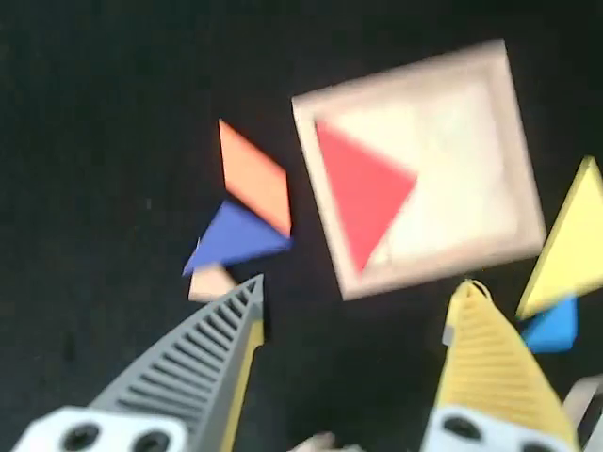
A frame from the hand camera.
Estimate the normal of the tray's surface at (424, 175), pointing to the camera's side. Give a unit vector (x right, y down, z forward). (0.01, 0.14, -0.99)
